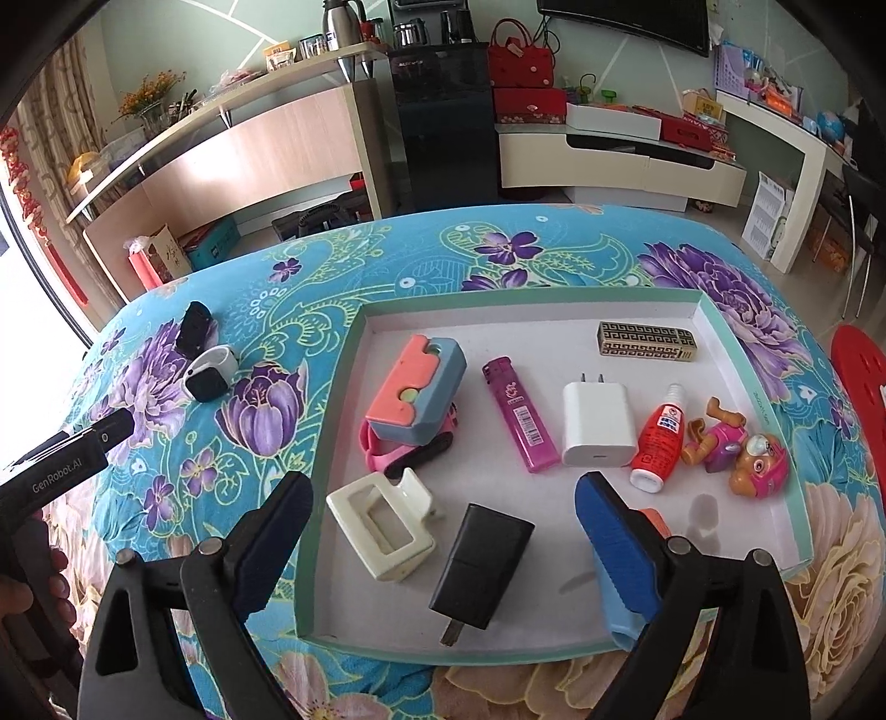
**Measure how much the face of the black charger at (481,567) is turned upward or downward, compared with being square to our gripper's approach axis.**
44° up.

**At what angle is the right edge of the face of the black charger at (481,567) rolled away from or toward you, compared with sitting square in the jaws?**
10° toward.

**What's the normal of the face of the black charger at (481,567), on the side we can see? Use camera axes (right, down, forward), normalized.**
x=-0.17, y=-0.53, z=-0.83

